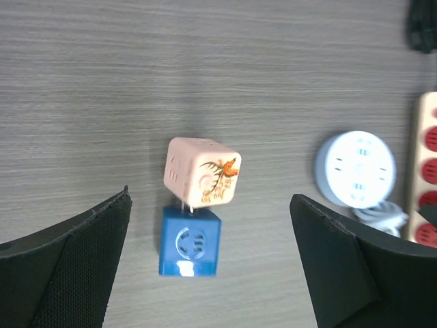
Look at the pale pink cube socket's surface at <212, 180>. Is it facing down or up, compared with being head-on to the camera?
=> down
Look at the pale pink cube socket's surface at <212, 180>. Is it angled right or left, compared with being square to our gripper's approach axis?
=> right
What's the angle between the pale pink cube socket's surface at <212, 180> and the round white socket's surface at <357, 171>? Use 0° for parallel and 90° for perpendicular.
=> 22°
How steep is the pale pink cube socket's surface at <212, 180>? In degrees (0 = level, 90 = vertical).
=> 18°
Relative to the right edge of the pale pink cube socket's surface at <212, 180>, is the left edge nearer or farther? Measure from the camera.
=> nearer
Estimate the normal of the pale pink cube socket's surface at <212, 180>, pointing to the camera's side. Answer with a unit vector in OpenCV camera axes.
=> [0.39, 0.25, -0.88]
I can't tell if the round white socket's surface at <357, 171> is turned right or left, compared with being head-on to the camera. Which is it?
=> right
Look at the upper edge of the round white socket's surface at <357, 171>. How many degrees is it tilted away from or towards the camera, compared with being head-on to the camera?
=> away from the camera by 3°
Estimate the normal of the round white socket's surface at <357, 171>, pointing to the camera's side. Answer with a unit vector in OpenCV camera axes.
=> [0.19, -0.07, -0.98]
